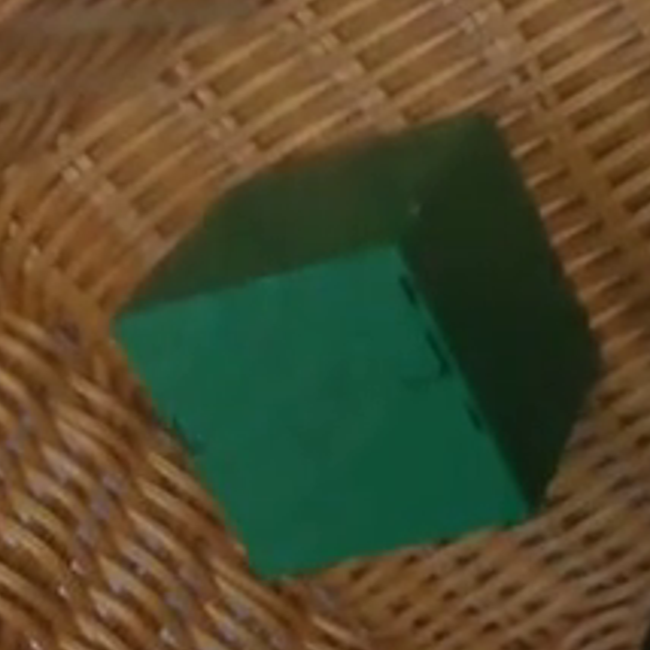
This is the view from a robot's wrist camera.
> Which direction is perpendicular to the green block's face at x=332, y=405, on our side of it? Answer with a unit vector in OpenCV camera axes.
x=-0.33, y=0.48, z=-0.82
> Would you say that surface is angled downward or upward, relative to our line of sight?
Downward.
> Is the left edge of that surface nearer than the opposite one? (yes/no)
No.
